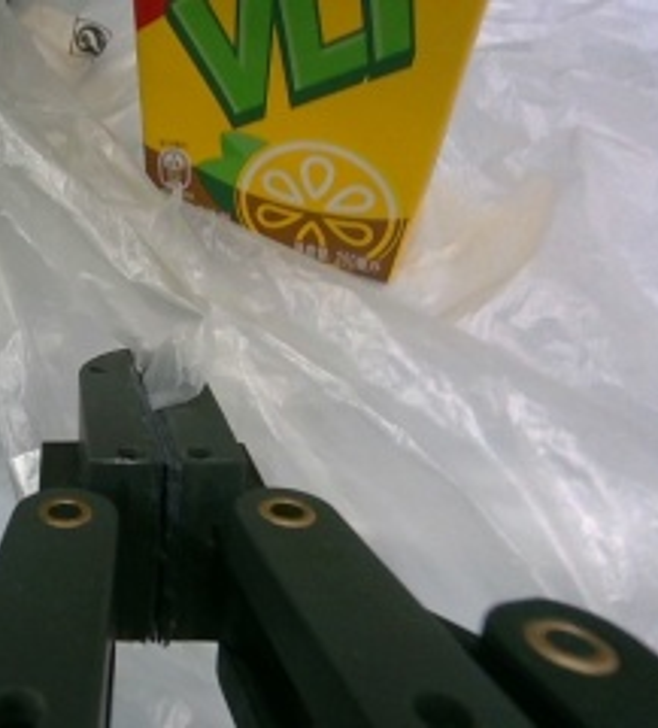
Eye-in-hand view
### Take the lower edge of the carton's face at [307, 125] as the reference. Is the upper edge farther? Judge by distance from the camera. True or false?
False

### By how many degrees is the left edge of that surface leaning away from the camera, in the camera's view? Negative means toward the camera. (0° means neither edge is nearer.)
18

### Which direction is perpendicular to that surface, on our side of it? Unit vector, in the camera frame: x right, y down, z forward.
[-0.28, 0.72, -0.64]

